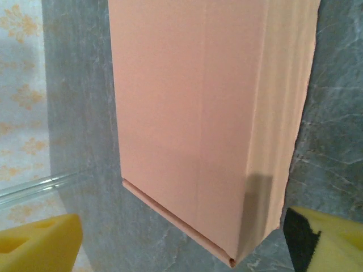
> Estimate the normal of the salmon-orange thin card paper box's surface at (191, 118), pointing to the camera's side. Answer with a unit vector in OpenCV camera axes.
(-0.72, 0.21, -0.66)
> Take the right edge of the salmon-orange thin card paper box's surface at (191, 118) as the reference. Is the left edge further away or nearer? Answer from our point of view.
further away
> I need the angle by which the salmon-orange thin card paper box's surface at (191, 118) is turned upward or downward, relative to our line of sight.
13° down
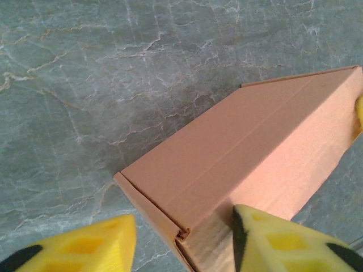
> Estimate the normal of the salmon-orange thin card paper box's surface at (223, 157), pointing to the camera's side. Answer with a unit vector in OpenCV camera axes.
(-0.43, -0.83, -0.36)
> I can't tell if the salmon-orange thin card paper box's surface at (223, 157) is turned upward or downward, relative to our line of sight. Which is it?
up
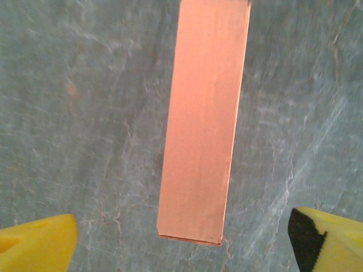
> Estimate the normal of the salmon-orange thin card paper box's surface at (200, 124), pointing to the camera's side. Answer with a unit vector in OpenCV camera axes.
(-0.10, 0.00, -0.99)
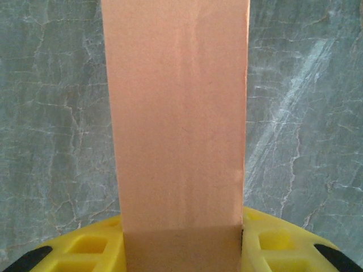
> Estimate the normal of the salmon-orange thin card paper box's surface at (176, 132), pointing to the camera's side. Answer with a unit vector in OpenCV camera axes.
(0.02, 0.19, -0.98)
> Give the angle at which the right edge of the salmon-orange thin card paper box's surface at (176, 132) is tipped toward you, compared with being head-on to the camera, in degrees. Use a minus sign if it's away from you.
0
